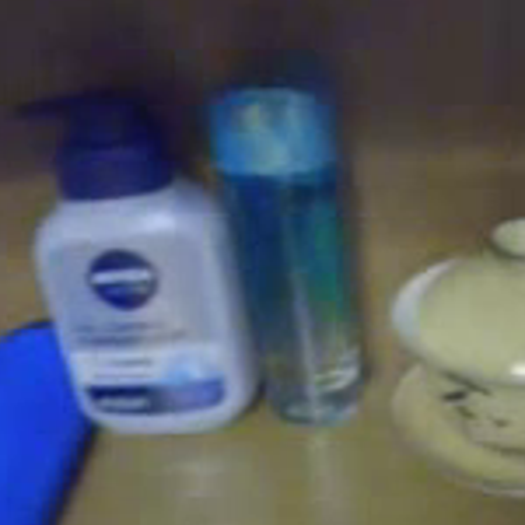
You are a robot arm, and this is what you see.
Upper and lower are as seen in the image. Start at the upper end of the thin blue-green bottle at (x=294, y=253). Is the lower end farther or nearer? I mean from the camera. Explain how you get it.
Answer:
Ends: lower (x=325, y=424); upper (x=262, y=83)
Axis, upper to lower (right, down, forward): [0.16, 0.88, 0.46]
Result: farther
